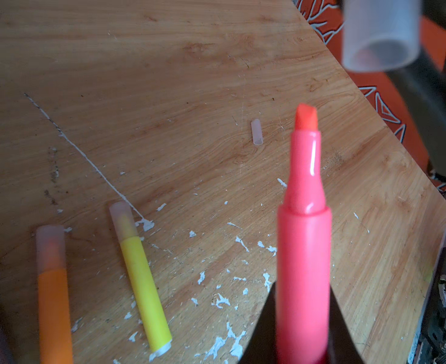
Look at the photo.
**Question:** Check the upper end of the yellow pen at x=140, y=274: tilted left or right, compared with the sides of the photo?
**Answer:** left

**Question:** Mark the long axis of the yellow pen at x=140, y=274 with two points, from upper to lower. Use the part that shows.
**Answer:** x=119, y=202 and x=163, y=353

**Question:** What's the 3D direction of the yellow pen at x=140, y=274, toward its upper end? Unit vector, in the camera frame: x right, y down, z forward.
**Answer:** x=-0.36, y=-0.88, z=0.30

